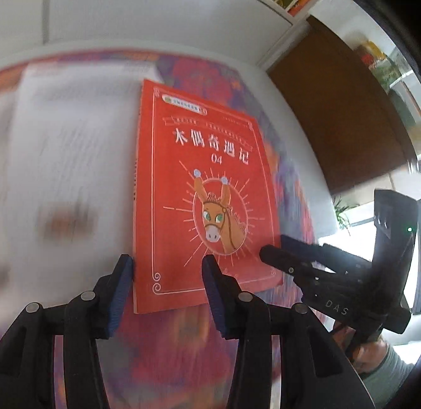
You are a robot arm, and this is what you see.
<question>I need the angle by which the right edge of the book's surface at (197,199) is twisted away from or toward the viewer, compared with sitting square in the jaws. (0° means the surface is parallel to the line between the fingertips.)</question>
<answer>away by 21 degrees</answer>
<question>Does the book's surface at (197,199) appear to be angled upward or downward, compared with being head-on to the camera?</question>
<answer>up</answer>
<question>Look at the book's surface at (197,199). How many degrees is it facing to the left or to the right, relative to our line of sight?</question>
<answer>right by 32 degrees</answer>
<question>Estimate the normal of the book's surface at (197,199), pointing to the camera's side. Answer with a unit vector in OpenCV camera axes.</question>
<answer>[0.55, -0.31, -0.78]</answer>
